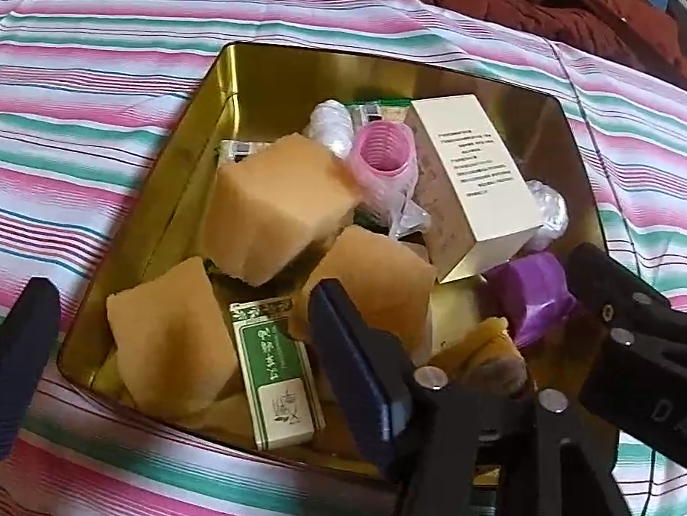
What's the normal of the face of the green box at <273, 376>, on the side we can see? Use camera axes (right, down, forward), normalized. [0.09, -0.54, -0.84]
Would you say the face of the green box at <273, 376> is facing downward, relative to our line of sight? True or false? false
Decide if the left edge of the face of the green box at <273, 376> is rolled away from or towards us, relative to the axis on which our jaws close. away from us
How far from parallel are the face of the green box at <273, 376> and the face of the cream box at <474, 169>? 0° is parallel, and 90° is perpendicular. 10°
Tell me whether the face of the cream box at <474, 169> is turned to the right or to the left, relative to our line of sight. to the right
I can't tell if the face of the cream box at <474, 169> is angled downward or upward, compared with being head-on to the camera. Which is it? upward
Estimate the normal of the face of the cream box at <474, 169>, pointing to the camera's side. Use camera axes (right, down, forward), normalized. [0.20, -0.42, -0.88]
